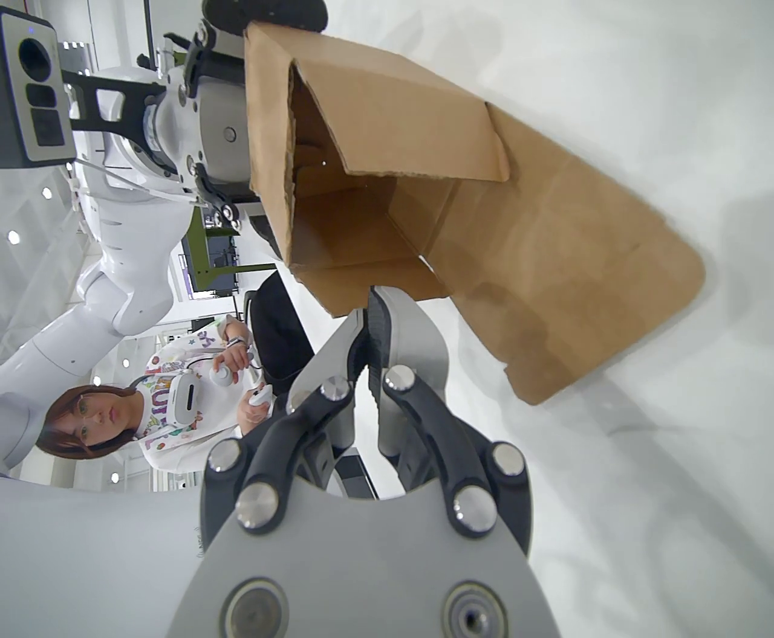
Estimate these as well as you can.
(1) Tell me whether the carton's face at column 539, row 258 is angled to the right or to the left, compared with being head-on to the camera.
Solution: To the left.
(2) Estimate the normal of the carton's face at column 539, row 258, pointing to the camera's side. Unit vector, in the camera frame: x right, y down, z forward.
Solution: [-0.85, 0.21, -0.49]
